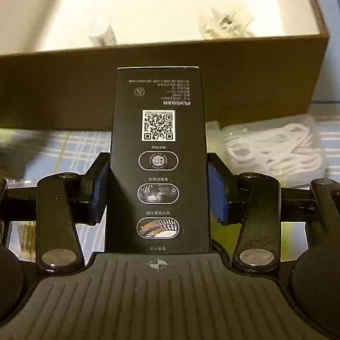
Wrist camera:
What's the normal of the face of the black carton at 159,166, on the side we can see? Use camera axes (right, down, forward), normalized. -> x=0.00, y=-0.41, z=-0.91
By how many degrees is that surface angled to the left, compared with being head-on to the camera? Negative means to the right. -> 2
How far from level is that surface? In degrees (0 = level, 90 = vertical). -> 9 degrees
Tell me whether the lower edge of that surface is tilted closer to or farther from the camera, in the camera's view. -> Closer to the camera
